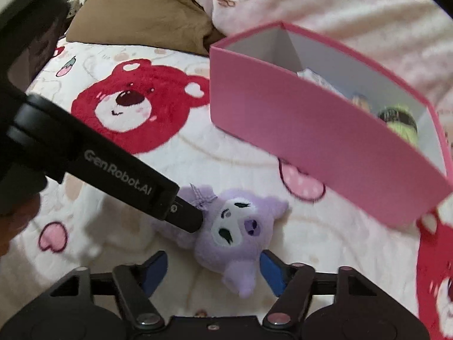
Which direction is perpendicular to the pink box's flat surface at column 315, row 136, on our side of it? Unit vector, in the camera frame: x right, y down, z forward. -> (-0.53, 0.67, -0.52)
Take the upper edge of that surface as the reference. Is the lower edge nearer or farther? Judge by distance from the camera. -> farther
